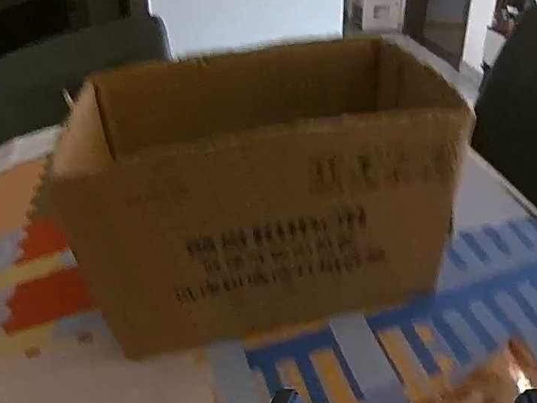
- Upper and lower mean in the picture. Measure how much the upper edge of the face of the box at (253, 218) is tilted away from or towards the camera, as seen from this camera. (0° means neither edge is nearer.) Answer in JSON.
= {"direction": "towards", "degrees": 38}
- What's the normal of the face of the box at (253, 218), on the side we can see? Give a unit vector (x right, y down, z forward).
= [0.15, 0.59, -0.80]
